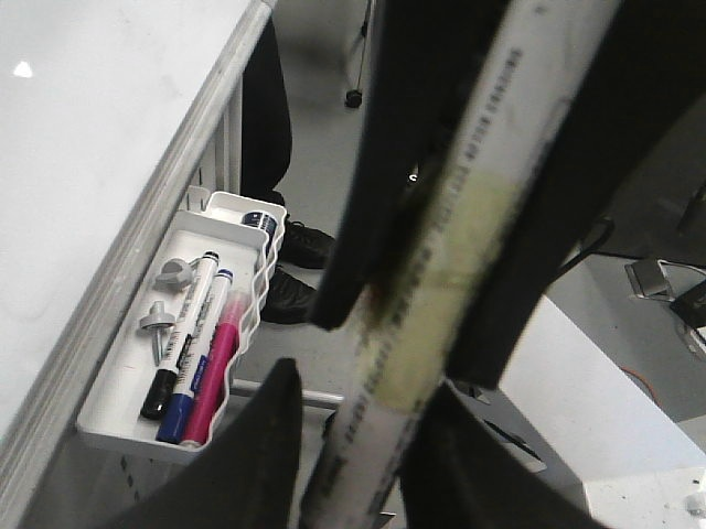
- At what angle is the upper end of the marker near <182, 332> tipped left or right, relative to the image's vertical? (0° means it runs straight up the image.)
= right by 21 degrees
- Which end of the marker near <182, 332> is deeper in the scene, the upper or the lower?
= upper
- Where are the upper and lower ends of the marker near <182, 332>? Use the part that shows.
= <213, 252> and <149, 418>
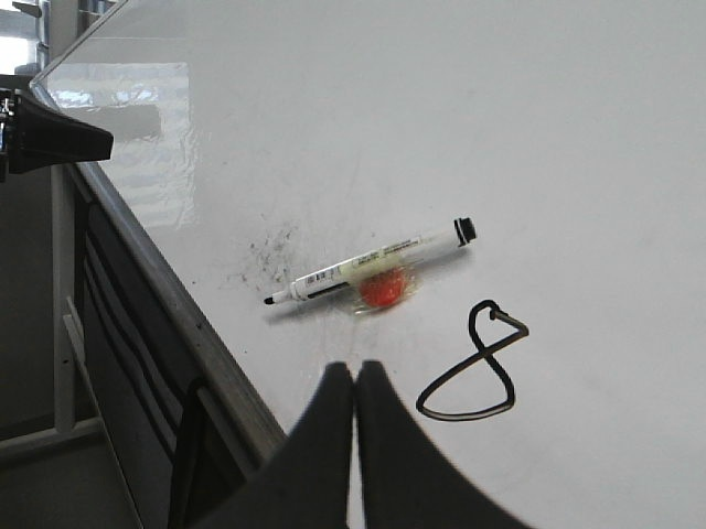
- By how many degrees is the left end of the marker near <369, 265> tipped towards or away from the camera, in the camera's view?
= away by 15 degrees
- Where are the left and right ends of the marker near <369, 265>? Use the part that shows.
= <264, 301> and <474, 230>
